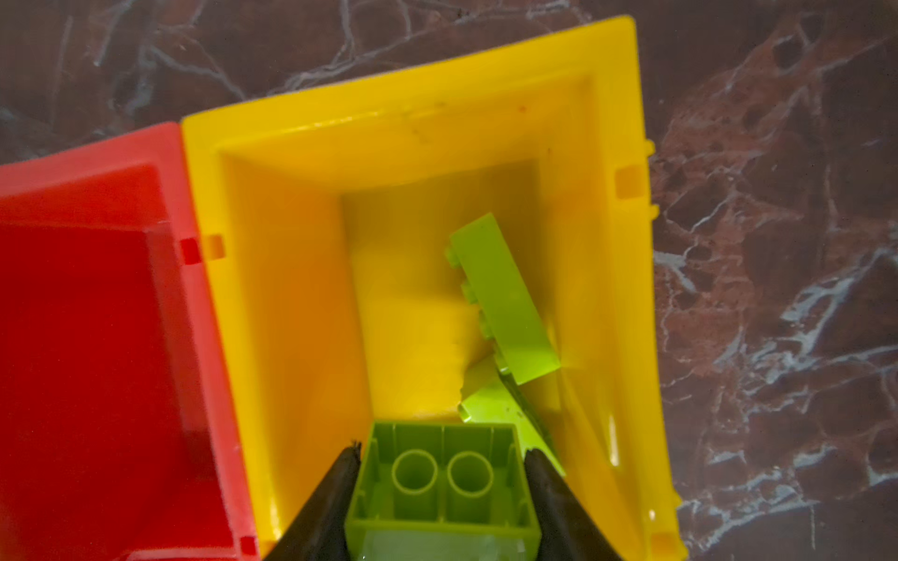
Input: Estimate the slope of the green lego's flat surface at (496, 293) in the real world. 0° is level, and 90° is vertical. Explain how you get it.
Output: Normal (right, down, forward): x=-0.11, y=0.09, z=-0.99
Up: x=-0.10, y=0.11, z=-0.99
Result: 1 degree.
